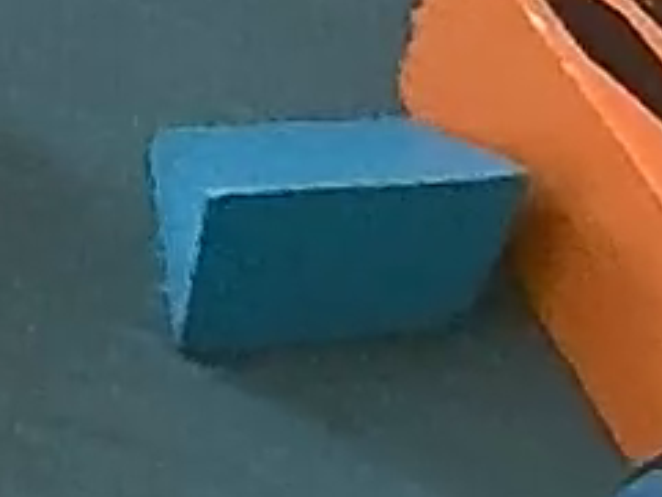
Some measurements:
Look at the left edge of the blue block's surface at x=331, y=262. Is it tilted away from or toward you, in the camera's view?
Toward.
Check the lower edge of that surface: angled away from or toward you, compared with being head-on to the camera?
Away.
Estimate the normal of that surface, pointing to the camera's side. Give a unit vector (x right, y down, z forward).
(0.16, 0.80, -0.57)
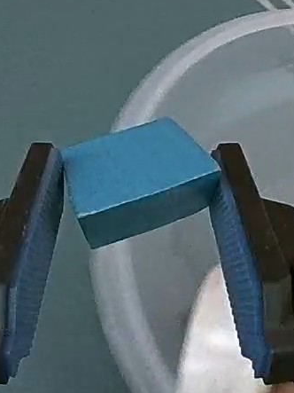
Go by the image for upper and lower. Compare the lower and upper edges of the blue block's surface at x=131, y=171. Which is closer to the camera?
Lower.
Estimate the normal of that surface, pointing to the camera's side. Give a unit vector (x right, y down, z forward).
(-0.15, -0.77, -0.62)
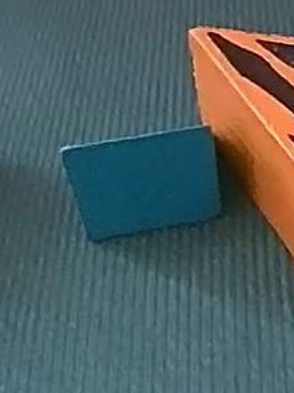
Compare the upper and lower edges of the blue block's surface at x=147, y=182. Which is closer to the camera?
Upper.
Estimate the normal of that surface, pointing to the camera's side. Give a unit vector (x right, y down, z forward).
(0.01, 0.68, -0.73)
